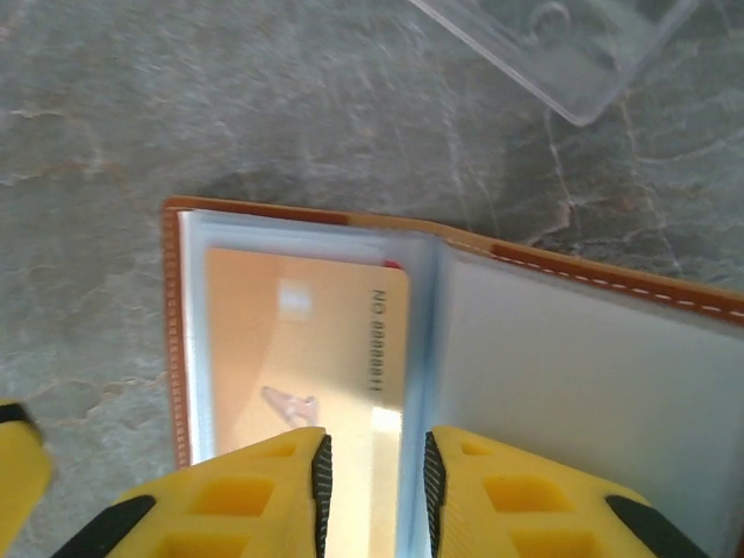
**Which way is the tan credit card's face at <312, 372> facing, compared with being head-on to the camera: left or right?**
Left

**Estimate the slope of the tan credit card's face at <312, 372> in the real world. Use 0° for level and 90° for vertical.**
1°

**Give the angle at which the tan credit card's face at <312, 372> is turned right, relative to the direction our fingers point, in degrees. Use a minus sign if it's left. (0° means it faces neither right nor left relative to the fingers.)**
-21

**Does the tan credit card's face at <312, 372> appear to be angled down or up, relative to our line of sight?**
Down

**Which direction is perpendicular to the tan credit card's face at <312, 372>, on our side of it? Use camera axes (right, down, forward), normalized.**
(-0.35, 0.22, -0.91)

